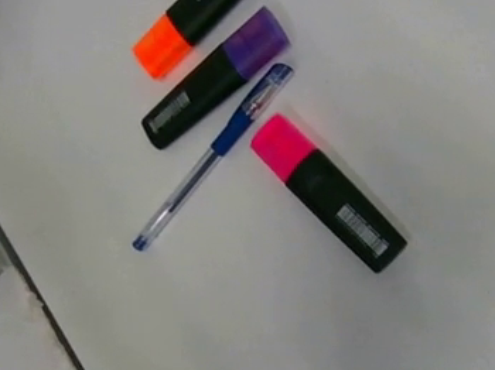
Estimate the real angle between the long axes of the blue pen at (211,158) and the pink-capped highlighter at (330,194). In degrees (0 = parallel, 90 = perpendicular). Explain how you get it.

Ends: upper (288,64); lower (136,249)
Axis, lower to upper (right, down, forward): (0.63, -0.72, -0.28)
Other ends: upper (265,126); lower (392,260)
Other axis, lower to upper: (-0.63, -0.68, 0.38)
Result: 89°.

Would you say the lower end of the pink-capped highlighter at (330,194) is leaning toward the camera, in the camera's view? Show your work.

Ends: lower (392,260); upper (265,126)
Axis, upper to lower (right, down, forward): (0.63, 0.68, -0.38)
Result: Yep.

